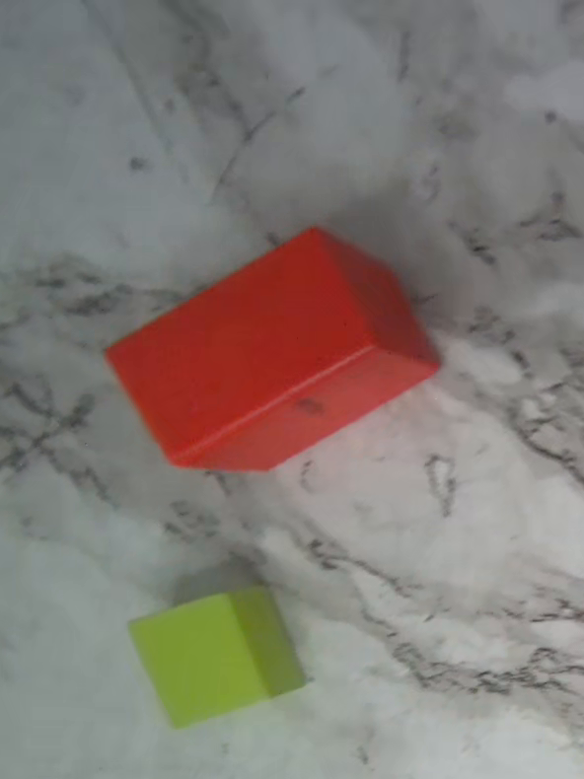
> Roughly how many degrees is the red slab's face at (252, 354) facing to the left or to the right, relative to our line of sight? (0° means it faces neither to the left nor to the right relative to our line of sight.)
38° left
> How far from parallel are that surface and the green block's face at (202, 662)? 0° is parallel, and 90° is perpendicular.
2°
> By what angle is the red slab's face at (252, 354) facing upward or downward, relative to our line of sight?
7° up
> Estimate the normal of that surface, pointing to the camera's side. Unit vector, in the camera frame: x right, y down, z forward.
x=-0.58, y=-0.07, z=-0.81
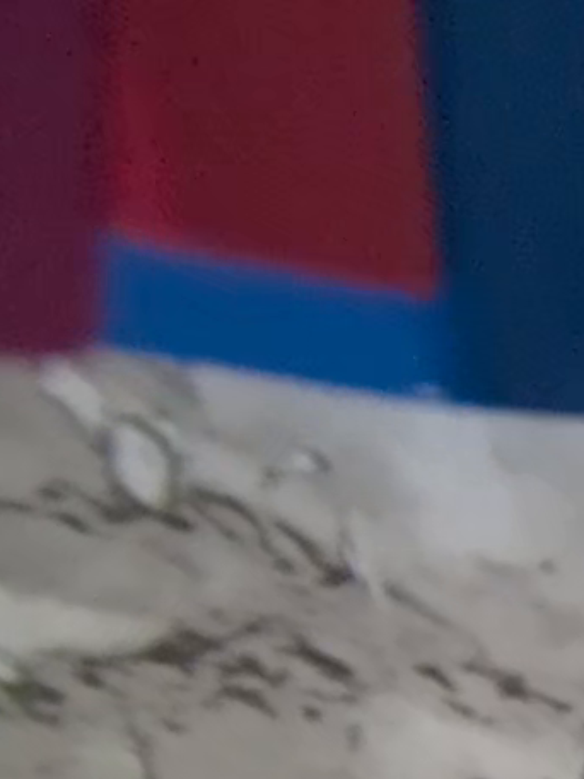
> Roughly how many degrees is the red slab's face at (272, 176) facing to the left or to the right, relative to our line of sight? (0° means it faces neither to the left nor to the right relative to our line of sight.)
38° right
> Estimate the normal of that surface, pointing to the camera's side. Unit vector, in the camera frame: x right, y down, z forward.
x=0.62, y=0.06, z=-0.79
